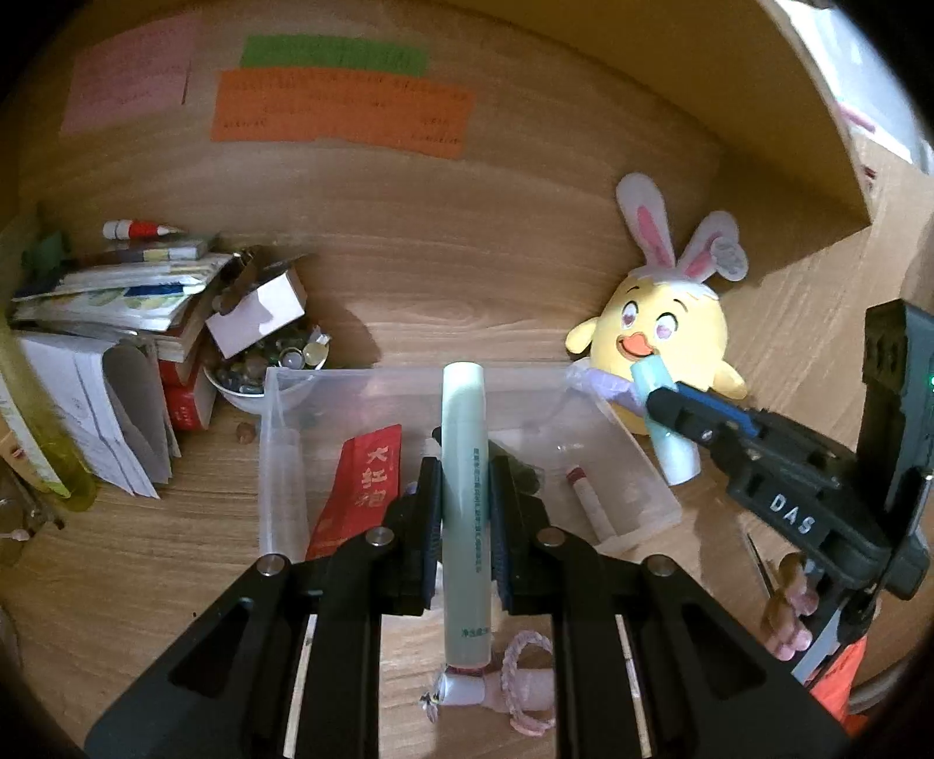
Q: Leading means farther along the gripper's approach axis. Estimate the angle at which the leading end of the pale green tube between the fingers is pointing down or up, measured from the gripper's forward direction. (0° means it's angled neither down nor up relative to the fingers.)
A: up by 54°
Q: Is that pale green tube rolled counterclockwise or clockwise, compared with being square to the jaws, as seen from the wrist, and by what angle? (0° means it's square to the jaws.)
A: counterclockwise by 1°
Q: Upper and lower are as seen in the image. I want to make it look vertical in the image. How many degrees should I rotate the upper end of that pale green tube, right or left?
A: turn it right by 1°
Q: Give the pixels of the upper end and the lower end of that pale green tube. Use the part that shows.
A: (464, 362) and (468, 668)
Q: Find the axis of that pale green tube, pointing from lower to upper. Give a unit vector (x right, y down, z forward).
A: x=-0.01, y=-0.94, z=0.35
